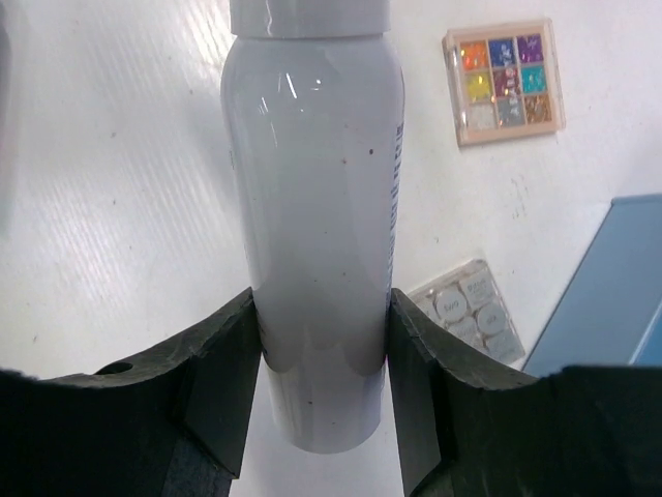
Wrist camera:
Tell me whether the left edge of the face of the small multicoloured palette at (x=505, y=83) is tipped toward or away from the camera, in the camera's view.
toward
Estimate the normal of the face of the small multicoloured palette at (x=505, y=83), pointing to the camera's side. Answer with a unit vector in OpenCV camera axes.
(0.10, 0.05, -0.99)
